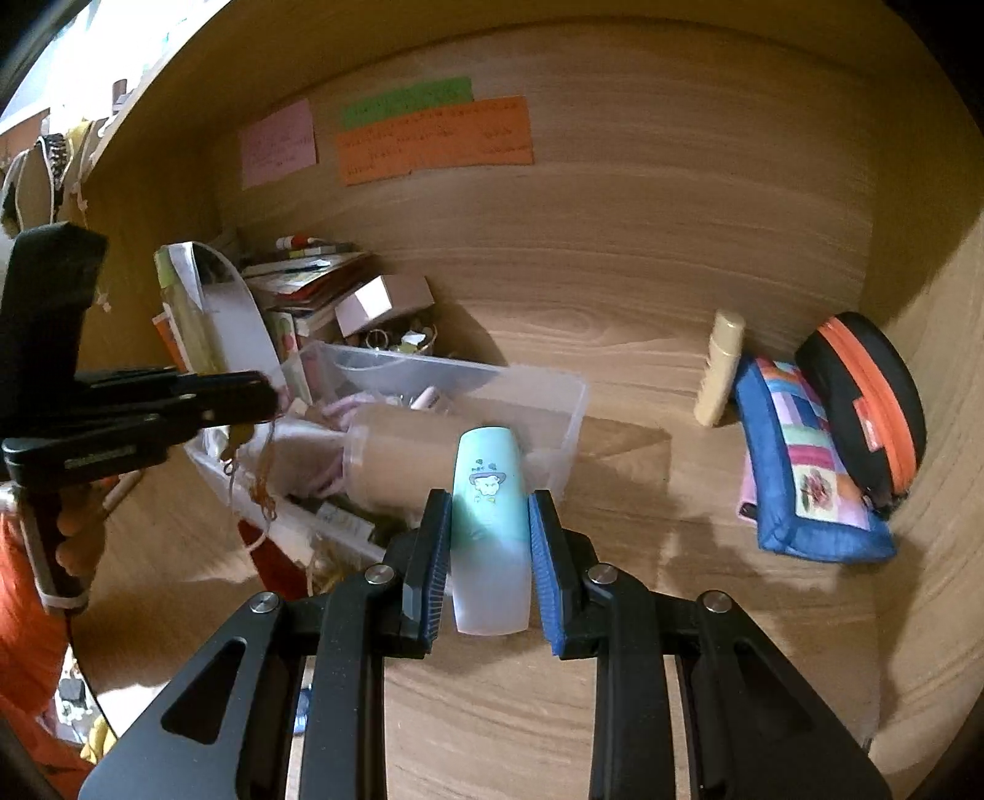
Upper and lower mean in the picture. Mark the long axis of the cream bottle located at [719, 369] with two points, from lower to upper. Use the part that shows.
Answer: [704, 426] and [732, 312]
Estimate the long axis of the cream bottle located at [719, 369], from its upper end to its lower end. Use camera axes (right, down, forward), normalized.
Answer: x=0.09, y=0.81, z=0.58
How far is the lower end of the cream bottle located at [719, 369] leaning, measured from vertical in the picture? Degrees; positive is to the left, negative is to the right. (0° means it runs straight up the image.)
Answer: 14
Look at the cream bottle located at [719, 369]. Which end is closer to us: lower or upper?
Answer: upper
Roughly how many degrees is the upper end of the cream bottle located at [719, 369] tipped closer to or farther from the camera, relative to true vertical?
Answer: 0°
